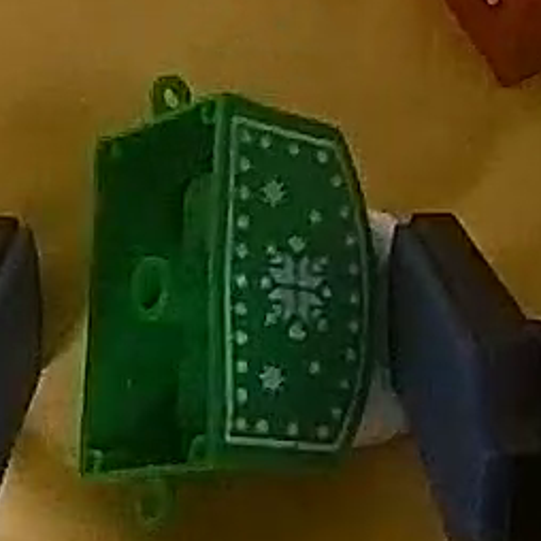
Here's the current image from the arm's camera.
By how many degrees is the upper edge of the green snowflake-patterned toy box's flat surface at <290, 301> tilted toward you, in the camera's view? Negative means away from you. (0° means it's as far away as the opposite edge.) -16
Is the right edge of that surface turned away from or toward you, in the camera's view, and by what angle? away from me by 25 deg
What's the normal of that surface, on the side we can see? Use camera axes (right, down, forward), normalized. (0.40, -0.27, -0.87)
